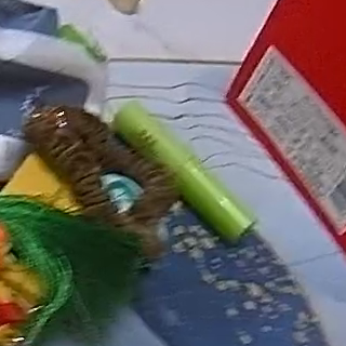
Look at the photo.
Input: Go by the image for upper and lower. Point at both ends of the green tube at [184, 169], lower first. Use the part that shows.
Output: [245, 233] and [121, 107]
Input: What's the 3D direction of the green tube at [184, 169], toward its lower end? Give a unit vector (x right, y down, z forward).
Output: [0.69, 0.68, -0.25]
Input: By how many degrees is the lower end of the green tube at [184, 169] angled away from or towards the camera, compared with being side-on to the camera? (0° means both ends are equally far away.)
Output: 14 degrees towards.
